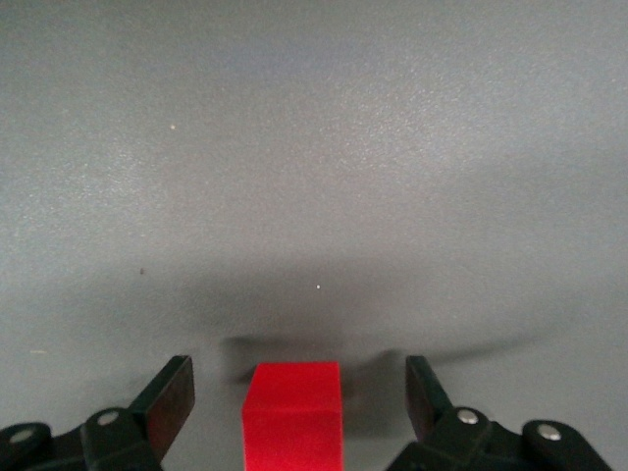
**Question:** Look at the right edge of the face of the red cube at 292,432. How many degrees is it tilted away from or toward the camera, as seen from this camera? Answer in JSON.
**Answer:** {"direction": "toward", "degrees": 4}

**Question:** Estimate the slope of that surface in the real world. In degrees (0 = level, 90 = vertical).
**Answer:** 3°.

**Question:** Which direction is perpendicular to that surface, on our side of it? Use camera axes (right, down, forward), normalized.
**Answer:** (-0.01, 0.05, -1.00)

